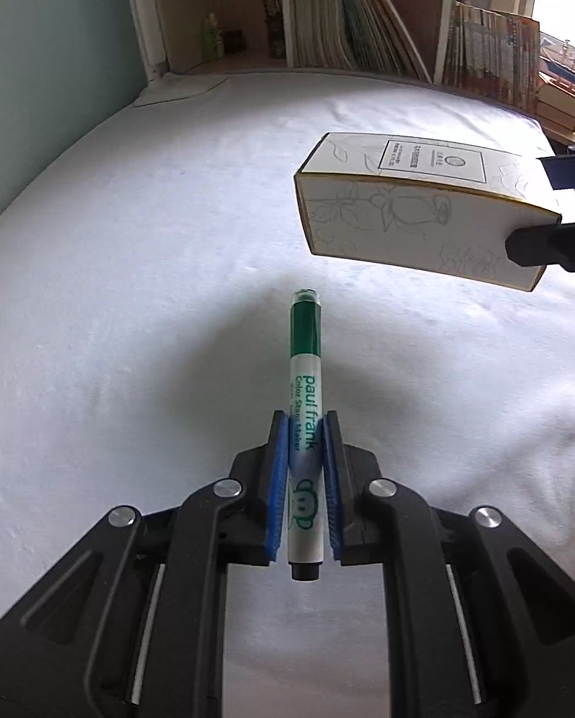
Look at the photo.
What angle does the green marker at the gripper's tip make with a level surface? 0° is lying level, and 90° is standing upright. 1 deg.
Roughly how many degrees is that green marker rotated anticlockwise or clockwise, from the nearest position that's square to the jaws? 0 deg.
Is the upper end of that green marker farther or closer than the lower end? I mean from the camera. Farther.
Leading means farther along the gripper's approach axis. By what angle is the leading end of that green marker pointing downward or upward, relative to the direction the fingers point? 46 deg up.
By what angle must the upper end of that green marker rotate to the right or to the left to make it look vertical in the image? 0 deg.
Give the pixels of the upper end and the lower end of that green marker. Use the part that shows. [305, 289] and [304, 580]
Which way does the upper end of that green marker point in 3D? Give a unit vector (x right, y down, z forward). (0.03, -0.89, 0.45)
